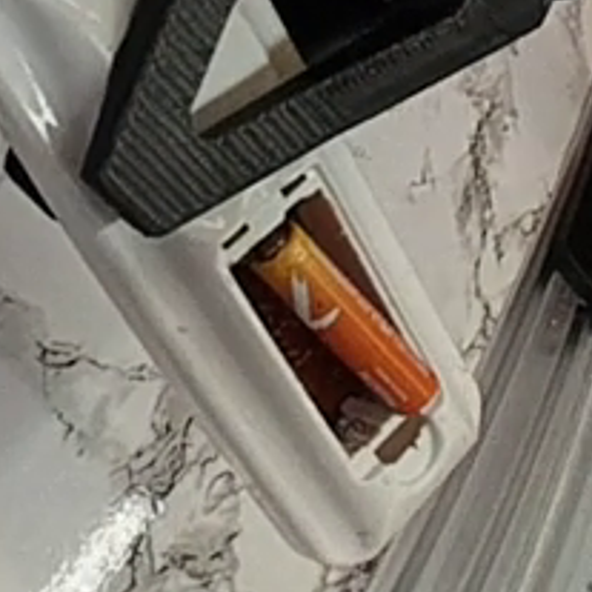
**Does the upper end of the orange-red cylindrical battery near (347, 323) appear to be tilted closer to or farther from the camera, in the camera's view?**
closer

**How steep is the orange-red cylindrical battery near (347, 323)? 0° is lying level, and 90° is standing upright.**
9 degrees

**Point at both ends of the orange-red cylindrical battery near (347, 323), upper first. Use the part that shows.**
(269, 238) and (427, 406)

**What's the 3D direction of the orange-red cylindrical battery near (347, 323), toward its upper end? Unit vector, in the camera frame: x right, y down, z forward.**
x=-0.60, y=-0.64, z=-0.47

